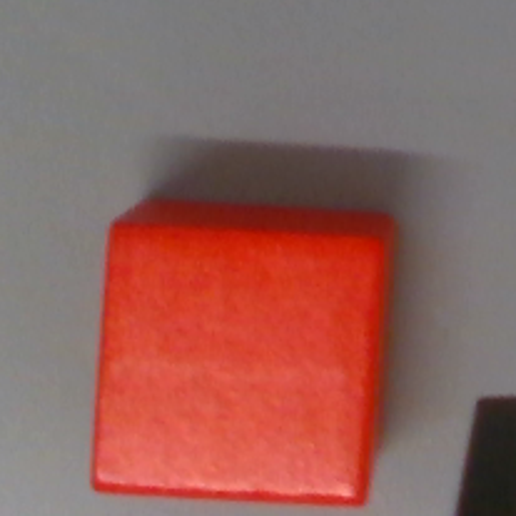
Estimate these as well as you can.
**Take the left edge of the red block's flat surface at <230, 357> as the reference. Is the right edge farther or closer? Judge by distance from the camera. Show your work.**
Normal (right, down, forward): (-0.15, 0.20, -0.97)
Result: closer

